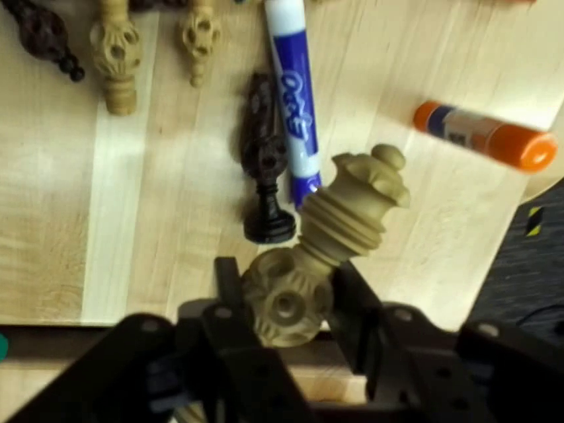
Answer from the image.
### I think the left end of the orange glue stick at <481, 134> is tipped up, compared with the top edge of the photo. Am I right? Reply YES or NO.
YES

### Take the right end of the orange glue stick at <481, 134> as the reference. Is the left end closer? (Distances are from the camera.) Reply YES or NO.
NO

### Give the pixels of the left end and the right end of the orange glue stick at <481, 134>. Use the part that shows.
<416, 111> and <552, 159>

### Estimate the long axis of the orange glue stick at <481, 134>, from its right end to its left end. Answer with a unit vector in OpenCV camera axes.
[-0.33, -0.39, 0.86]

